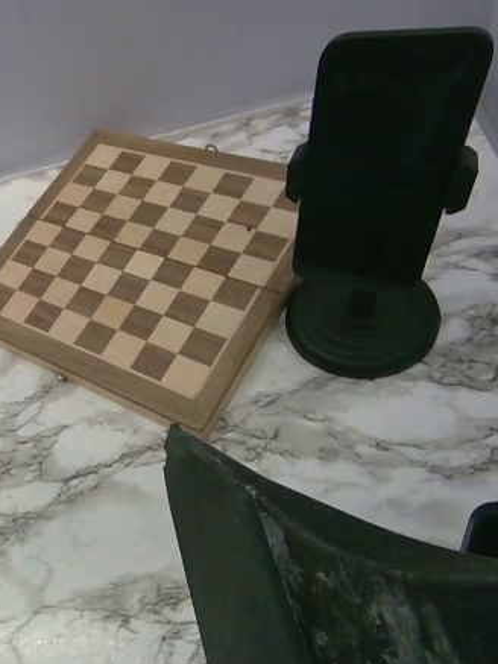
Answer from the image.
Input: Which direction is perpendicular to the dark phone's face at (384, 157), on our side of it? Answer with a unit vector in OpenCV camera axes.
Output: [-0.25, 0.64, -0.72]
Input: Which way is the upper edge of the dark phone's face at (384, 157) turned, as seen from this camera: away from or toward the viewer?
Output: Toward.
